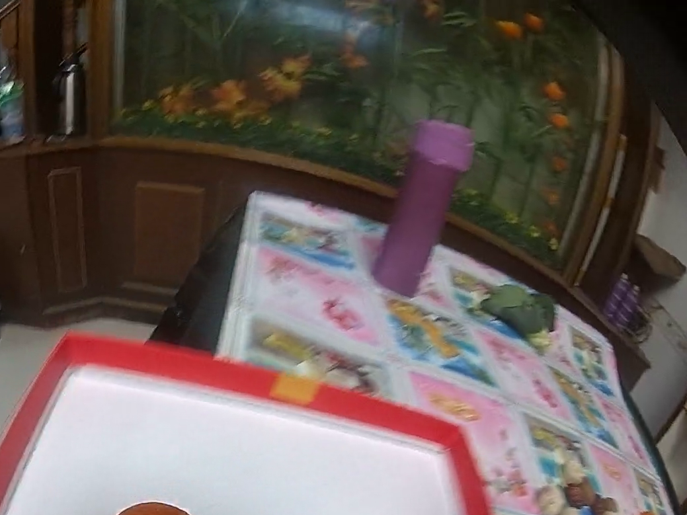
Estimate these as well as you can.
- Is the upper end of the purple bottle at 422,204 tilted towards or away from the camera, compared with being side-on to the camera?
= towards the camera
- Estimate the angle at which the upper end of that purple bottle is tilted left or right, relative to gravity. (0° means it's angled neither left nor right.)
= 3 degrees left
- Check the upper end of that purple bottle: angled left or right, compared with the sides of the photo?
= right
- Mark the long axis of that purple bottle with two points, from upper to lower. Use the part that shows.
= 445,117 and 391,290
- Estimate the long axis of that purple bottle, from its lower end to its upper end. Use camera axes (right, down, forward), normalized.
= x=0.30, y=-0.89, z=-0.35
